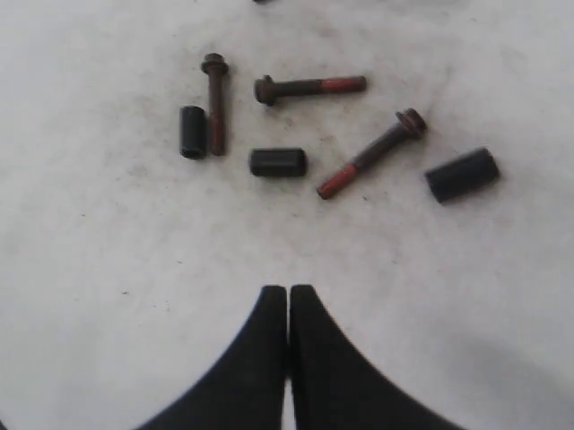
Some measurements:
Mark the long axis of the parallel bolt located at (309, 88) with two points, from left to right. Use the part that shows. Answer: (254, 92) and (366, 83)
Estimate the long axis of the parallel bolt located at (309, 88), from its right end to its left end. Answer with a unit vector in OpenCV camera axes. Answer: (-0.96, -0.02, 0.30)
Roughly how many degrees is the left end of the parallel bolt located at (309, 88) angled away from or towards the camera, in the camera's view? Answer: 14 deg away from the camera
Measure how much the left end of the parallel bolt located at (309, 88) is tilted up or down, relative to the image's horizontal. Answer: 4 deg down
